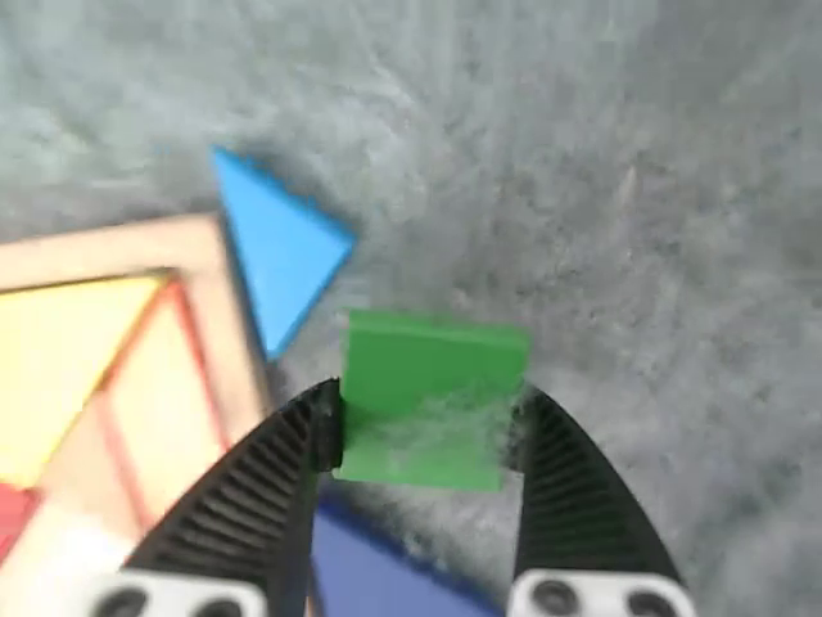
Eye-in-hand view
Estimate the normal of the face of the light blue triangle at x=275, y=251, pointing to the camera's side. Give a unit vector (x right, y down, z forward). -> [-0.05, 0.27, -0.96]
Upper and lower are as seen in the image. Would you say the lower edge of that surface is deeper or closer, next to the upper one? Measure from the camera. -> deeper
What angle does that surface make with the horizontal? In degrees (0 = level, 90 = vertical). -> 2°
